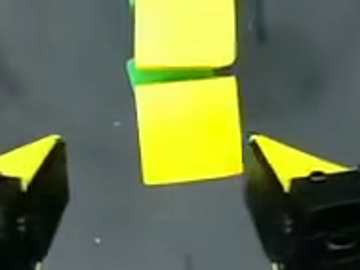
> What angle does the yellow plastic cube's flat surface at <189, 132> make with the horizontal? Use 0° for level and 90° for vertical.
1°
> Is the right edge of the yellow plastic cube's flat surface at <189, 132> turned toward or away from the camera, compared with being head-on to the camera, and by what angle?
6° away from the camera
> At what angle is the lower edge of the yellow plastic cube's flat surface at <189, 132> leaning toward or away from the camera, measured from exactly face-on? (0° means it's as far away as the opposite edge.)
8° away from the camera
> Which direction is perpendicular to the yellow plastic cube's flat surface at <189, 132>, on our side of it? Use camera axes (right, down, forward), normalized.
[0.07, 0.15, -0.99]
